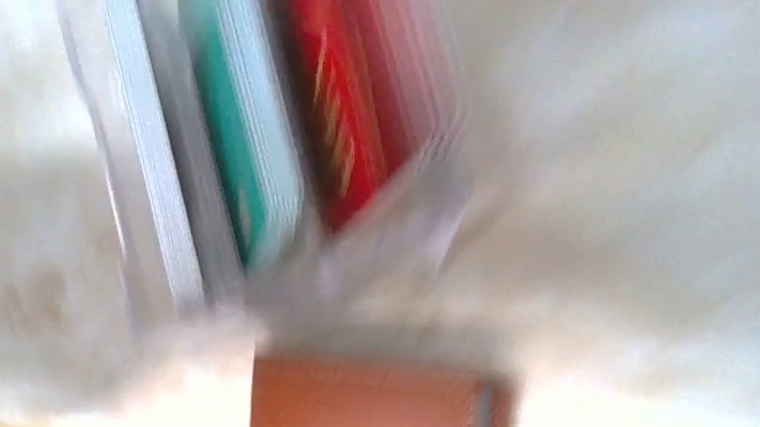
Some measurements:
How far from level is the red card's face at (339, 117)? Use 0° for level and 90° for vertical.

26 degrees.

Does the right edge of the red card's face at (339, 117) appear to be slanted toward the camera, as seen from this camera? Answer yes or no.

Yes.

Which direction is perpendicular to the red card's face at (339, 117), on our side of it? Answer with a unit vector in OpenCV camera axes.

[-0.69, 0.02, -0.72]

